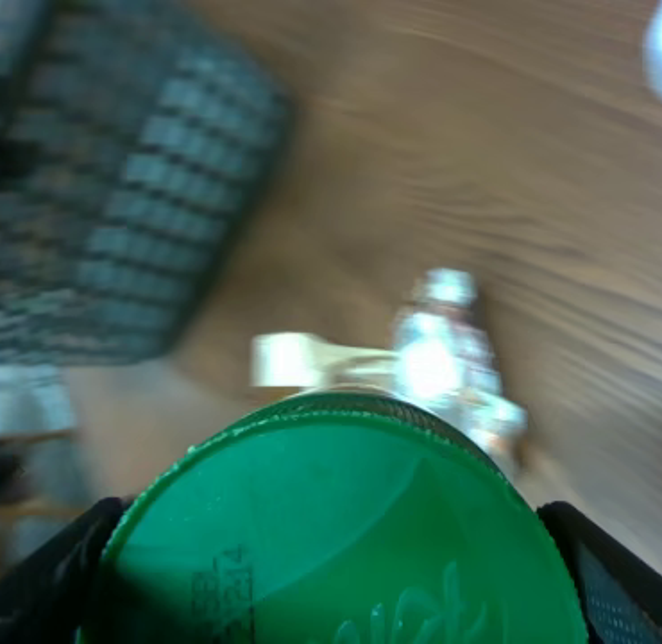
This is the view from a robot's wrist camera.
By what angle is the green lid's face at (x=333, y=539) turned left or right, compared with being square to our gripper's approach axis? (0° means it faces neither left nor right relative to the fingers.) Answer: Left by 3°.
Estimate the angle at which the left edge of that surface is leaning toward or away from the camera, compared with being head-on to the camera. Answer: Away by 4°.
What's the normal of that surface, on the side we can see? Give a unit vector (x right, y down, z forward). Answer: x=-0.08, y=-0.04, z=-1.00
